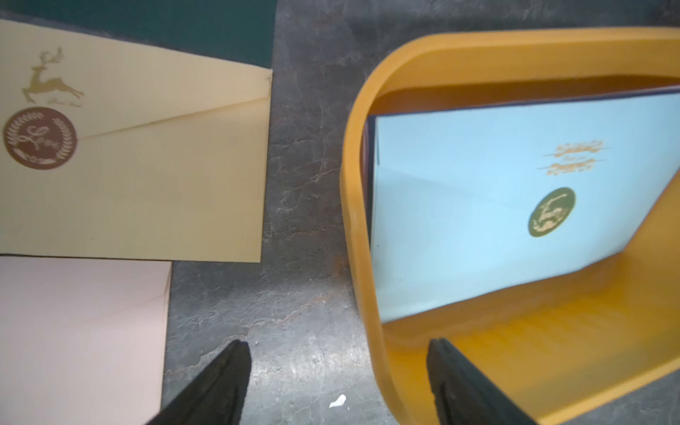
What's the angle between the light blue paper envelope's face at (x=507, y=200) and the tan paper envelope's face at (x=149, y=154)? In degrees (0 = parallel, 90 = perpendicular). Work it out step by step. Normal (right, down, forward): [0.28, 0.39, -0.88]
Other normal: [0.22, 0.00, -0.98]
Result: 23°
